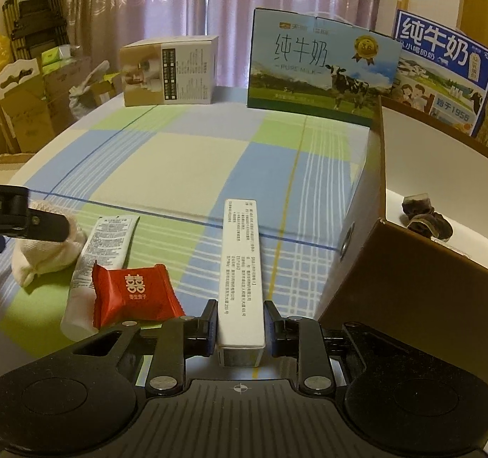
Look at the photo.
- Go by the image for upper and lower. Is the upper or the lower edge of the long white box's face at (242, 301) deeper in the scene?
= upper
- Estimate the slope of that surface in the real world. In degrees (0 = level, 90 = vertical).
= 2°
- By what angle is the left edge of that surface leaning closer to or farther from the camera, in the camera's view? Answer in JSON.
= {"direction": "closer", "degrees": 3}
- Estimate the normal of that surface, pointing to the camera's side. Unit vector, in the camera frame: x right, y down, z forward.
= x=0.05, y=-0.72, z=-0.69
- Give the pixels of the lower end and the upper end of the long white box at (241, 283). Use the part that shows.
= (241, 367) and (241, 199)
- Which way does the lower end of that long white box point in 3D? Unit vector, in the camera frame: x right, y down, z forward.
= x=0.01, y=0.69, z=-0.73
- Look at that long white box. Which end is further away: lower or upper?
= upper
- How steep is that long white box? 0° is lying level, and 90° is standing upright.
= 3°
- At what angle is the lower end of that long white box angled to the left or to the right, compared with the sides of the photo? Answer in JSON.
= {"direction": "none", "degrees": 0}
